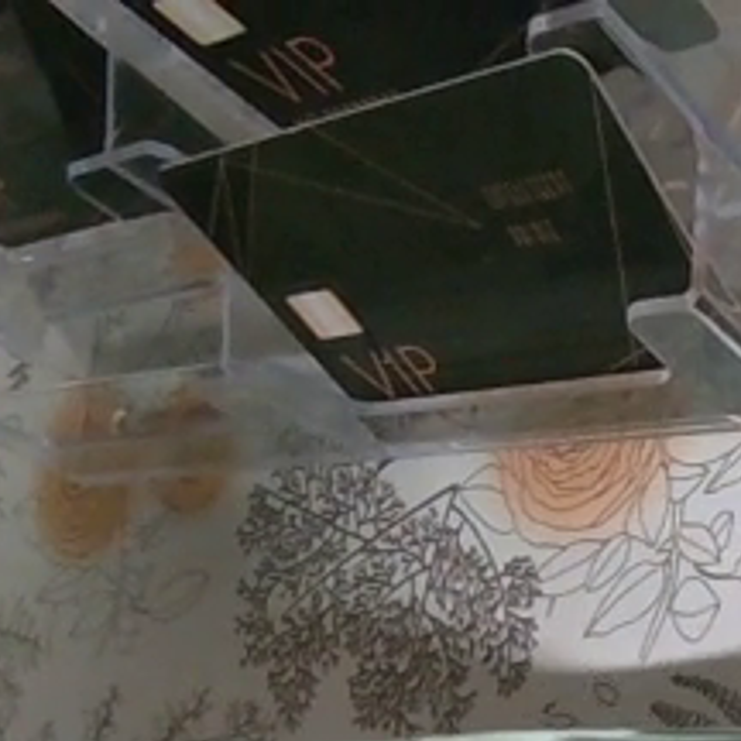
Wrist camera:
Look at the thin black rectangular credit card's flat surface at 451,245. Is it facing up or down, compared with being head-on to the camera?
down
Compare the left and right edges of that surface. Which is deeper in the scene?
left
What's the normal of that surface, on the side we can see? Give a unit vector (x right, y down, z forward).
[-0.51, 0.69, -0.52]
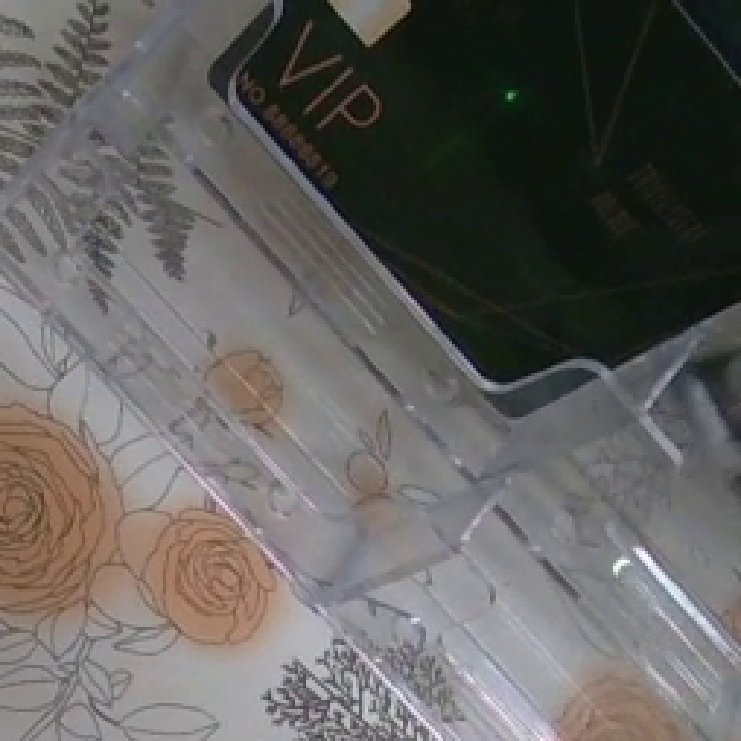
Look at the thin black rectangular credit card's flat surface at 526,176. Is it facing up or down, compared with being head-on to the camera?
down
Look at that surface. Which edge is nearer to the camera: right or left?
right
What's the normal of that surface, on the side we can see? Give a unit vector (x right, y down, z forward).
[-0.25, 0.47, -0.85]
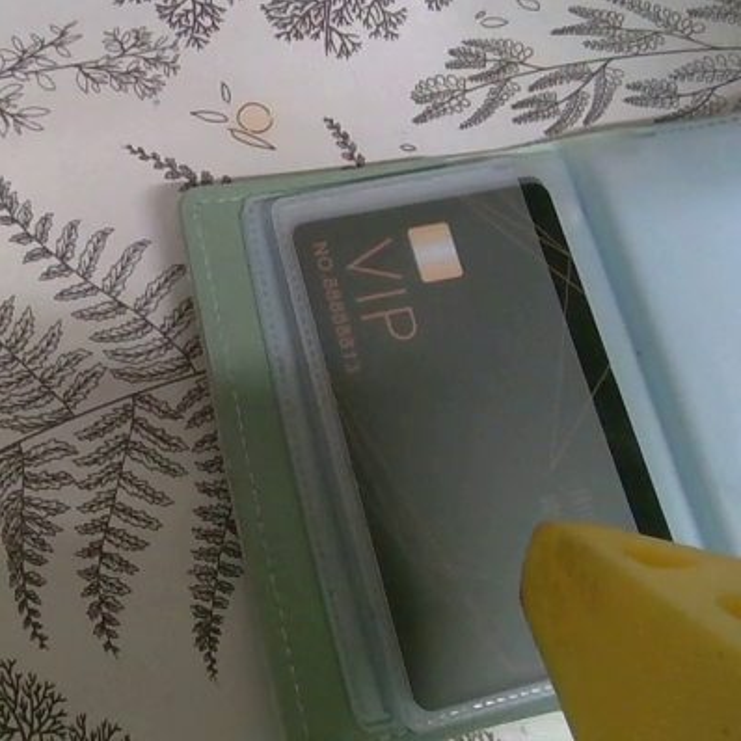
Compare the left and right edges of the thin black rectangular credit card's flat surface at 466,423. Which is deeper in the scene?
right
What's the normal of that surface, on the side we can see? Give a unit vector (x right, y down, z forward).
[0.34, -0.15, -0.93]
